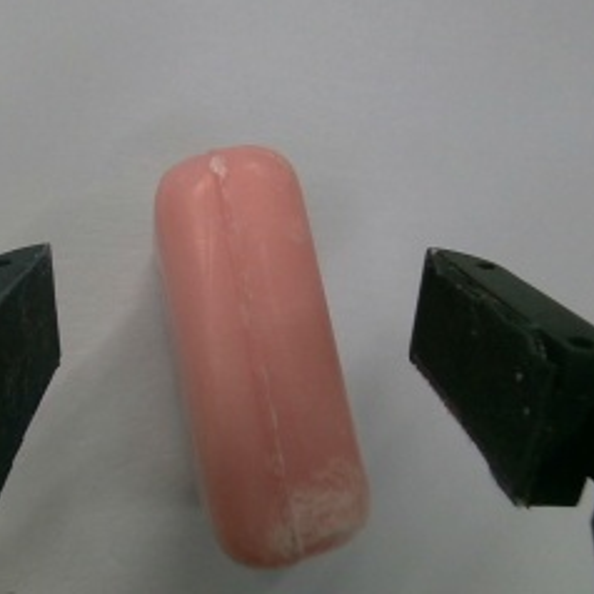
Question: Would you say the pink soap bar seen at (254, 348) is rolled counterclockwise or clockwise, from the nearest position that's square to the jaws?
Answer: counterclockwise

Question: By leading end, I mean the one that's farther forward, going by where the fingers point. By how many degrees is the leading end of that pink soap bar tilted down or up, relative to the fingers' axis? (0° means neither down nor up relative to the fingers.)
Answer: 63° up

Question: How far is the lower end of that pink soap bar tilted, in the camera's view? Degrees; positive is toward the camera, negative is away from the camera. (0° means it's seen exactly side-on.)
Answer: 3

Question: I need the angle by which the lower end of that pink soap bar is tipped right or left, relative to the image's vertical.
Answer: 13° right

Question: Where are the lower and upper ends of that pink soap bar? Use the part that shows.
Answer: (302, 561) and (210, 152)

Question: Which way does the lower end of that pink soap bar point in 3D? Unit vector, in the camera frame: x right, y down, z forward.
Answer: (0.23, 0.97, -0.12)

